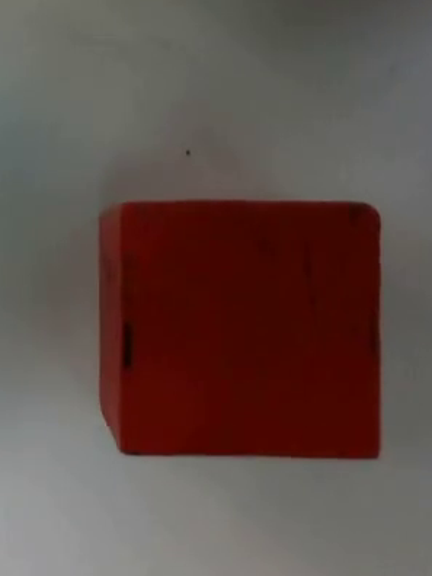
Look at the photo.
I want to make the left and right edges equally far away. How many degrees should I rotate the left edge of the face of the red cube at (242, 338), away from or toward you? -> Turn it 14° away from me
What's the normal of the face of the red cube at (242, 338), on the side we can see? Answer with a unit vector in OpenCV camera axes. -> (0.21, -0.02, -0.98)
